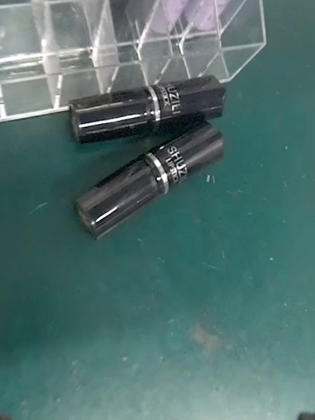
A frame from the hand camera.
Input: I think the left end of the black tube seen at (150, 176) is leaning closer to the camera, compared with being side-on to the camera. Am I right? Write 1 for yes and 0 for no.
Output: 1
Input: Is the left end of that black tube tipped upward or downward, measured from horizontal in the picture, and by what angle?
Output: 32° downward
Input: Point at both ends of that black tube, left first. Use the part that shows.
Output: (80, 220) and (220, 132)
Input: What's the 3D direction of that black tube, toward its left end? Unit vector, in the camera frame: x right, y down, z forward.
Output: (-0.81, 0.50, -0.31)
